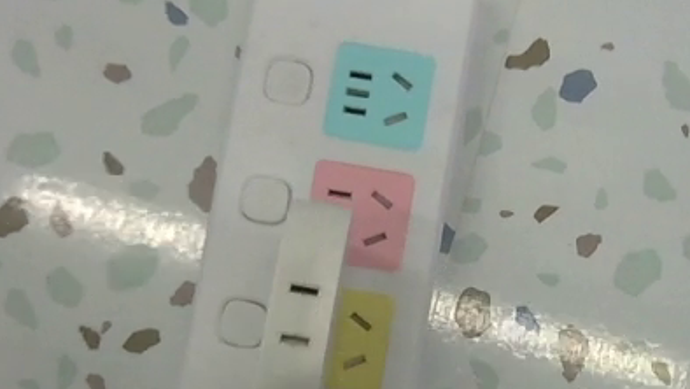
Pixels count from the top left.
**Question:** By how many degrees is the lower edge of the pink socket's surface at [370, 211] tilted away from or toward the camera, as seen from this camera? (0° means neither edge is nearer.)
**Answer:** toward by 13°

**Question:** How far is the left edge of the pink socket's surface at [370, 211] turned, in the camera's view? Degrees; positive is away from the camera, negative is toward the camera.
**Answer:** 1

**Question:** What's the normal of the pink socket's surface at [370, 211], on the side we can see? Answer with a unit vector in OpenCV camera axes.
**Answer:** x=-0.05, y=-0.25, z=-0.97

